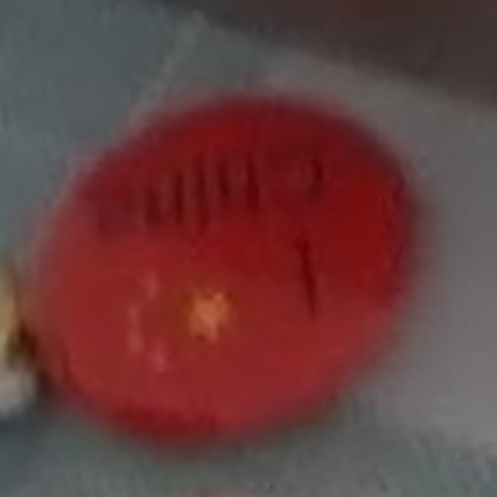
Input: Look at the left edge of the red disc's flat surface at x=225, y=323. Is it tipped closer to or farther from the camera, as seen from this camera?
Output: Farther
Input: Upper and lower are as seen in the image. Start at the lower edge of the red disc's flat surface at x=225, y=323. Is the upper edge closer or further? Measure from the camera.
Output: Further
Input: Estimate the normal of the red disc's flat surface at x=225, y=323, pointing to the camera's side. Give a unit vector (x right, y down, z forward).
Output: [-0.35, -0.50, -0.79]
